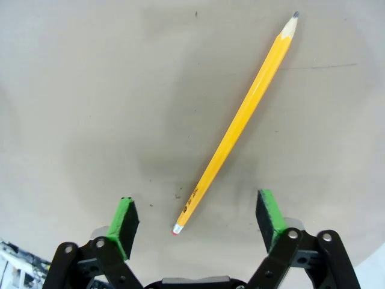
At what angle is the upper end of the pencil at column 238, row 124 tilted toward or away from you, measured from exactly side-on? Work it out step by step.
Ends: upper column 297, row 12; lower column 173, row 233
Axis, lower to upper (right, down, forward): (0.36, -0.76, -0.55)
Result: Toward by 33 deg.
